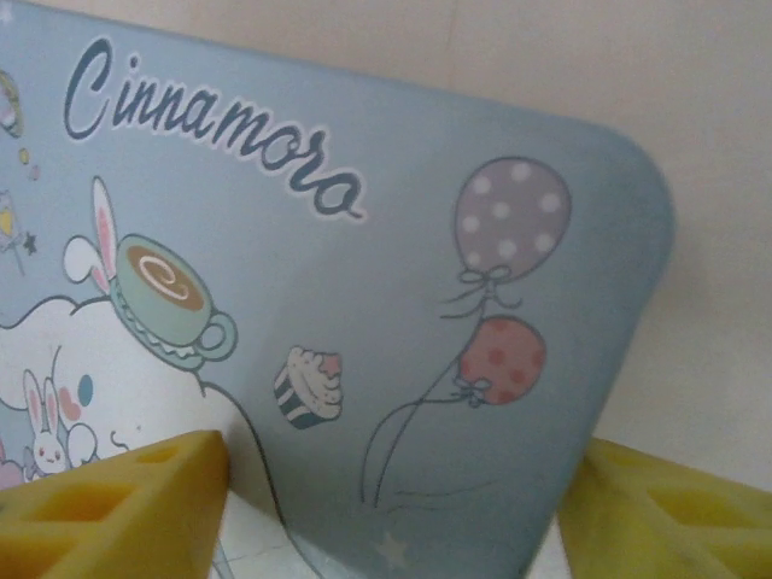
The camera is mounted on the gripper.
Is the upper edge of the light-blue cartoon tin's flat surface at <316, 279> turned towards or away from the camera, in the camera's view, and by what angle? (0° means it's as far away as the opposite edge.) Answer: 4° towards
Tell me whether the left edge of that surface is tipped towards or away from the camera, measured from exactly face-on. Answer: away
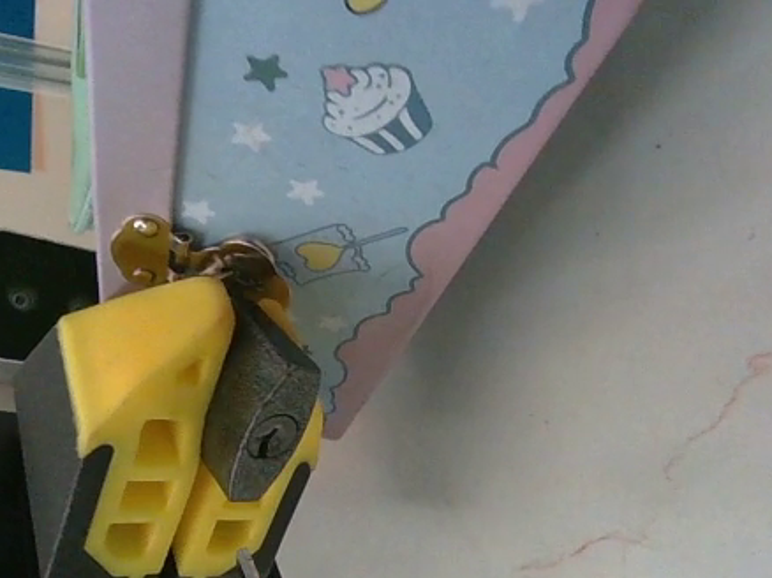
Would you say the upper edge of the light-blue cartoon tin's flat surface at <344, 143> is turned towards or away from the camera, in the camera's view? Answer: towards
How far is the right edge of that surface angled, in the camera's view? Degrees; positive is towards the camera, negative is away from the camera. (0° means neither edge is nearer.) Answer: 2
